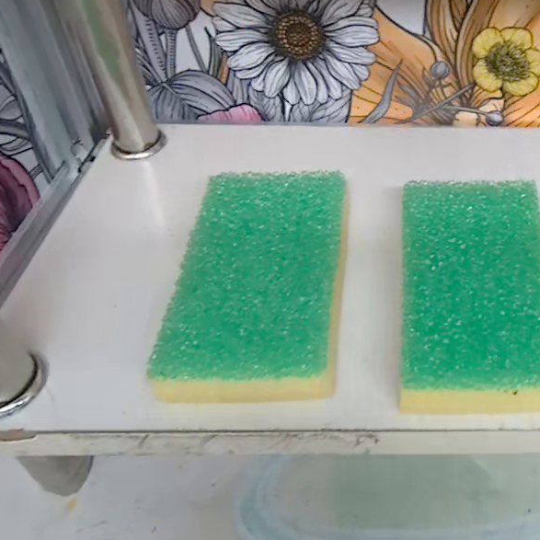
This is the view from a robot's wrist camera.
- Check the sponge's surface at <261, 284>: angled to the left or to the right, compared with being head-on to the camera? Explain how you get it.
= Normal (right, down, forward): [-0.15, -0.70, -0.70]
Result: to the left
